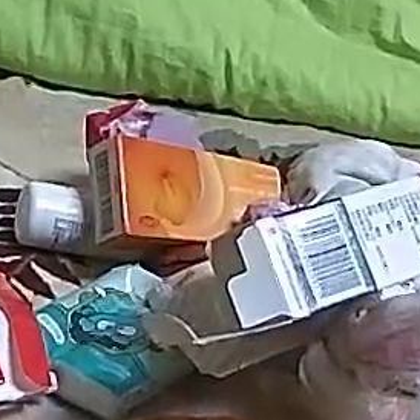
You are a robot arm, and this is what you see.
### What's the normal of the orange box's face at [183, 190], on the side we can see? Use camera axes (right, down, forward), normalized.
[0.63, -0.35, -0.69]

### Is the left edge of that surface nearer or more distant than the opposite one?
nearer

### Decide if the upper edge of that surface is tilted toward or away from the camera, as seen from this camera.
away

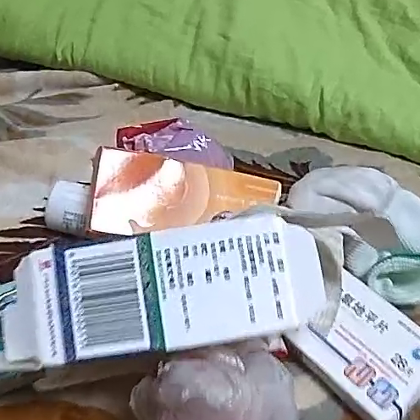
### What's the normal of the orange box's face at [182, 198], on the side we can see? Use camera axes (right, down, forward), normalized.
[0.27, -0.36, -0.90]

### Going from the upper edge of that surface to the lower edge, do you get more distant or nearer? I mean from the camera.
nearer

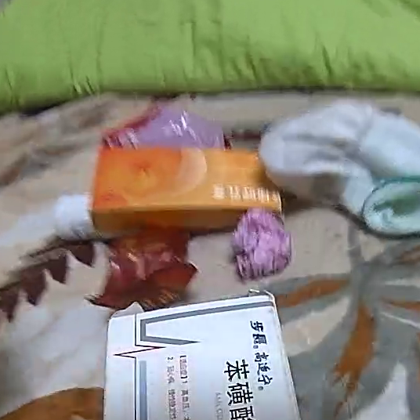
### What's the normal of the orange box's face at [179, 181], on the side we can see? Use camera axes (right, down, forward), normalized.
[-0.04, -0.39, -0.92]

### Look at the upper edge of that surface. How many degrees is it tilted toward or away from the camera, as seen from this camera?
away by 26°

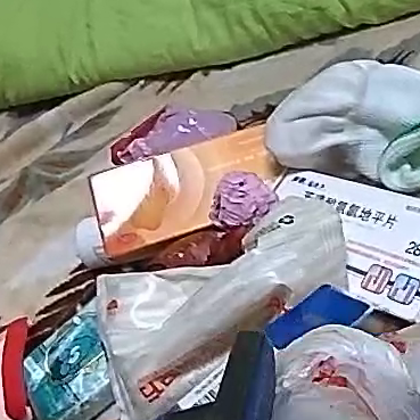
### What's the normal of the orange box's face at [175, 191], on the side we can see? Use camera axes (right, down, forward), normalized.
[-0.21, -0.33, -0.92]

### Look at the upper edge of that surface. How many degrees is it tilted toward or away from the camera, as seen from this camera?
away by 22°

